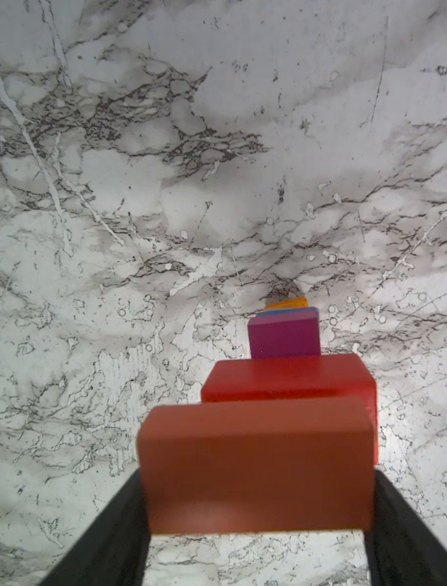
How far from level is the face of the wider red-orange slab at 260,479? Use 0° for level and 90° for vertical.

2 deg

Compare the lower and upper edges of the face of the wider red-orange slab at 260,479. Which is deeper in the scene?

lower

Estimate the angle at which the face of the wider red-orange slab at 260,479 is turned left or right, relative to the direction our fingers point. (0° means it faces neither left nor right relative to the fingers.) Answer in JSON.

{"direction": "left", "degrees": 3}

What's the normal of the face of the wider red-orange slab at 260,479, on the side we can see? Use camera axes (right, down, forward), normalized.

x=-0.14, y=0.18, z=-0.97

